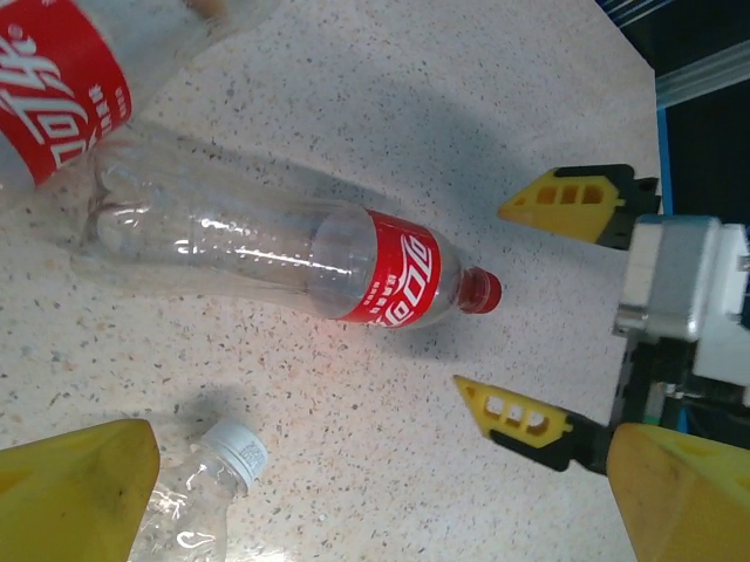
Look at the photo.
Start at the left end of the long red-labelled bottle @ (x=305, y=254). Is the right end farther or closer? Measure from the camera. Farther
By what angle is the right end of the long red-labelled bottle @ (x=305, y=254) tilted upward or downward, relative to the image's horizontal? 11° down
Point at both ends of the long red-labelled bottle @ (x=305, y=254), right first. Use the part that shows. (x=501, y=294) and (x=82, y=209)
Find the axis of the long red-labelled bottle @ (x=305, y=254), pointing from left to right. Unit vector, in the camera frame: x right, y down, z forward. [0.82, 0.15, 0.55]
